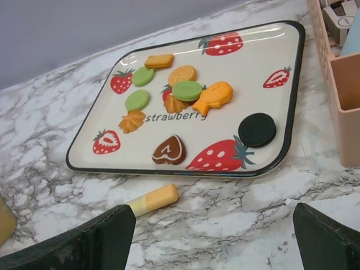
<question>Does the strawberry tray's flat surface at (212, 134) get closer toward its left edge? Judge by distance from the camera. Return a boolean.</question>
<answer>False</answer>
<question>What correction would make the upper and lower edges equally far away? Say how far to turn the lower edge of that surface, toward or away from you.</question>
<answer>Turn it away from me by 39 degrees.</answer>
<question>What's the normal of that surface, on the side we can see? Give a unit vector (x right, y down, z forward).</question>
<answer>[-0.46, -0.58, -0.67]</answer>
